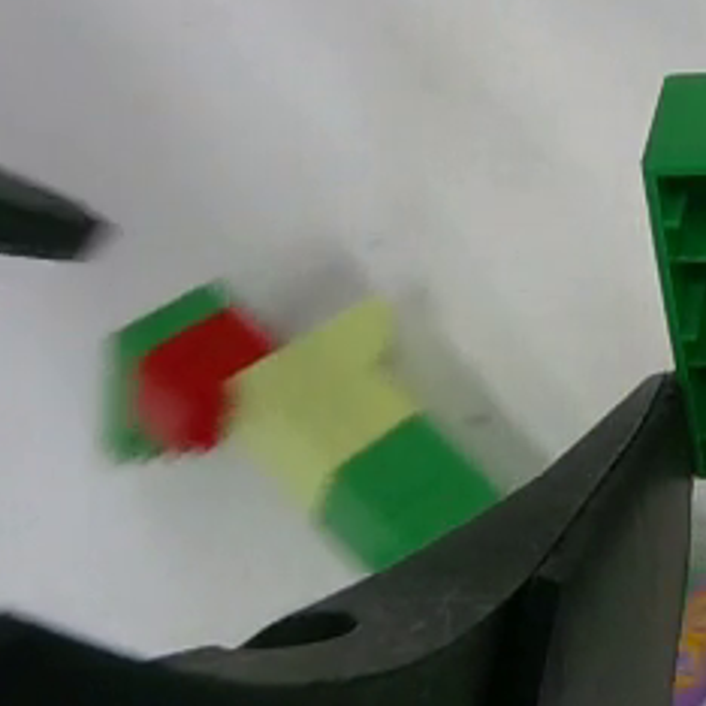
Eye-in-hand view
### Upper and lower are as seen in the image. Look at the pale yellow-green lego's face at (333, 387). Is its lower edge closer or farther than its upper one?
Closer

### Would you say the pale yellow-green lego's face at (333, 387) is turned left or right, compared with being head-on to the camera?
Right

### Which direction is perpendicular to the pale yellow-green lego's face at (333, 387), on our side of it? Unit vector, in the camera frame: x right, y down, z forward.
x=0.15, y=-0.51, z=-0.85

